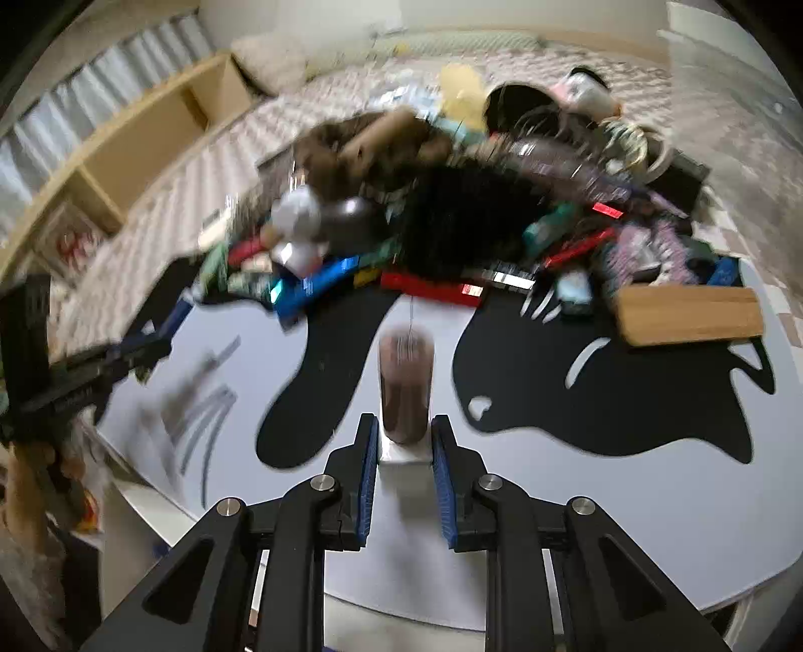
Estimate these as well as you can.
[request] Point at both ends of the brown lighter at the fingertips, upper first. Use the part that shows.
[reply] (405, 327) and (404, 446)
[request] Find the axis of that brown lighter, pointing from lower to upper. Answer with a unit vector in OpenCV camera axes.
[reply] (0.00, -0.88, -0.47)
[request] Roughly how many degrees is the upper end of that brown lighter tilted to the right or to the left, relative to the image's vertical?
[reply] 0 degrees
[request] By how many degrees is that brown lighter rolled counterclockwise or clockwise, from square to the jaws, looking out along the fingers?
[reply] 0 degrees
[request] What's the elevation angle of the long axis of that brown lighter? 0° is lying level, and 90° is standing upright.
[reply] 59 degrees
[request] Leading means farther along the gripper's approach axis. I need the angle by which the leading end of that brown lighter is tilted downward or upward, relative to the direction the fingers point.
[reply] 73 degrees down
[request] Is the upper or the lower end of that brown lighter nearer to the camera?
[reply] Upper
